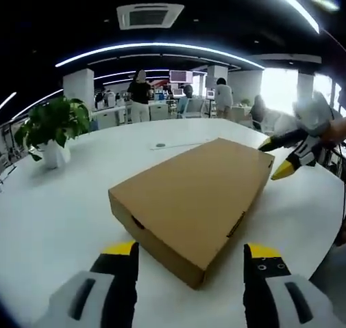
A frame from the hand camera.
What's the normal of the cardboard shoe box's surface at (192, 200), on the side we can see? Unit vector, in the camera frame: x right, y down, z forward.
x=-0.01, y=-0.89, z=-0.46
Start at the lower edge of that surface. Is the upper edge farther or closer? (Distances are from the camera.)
farther
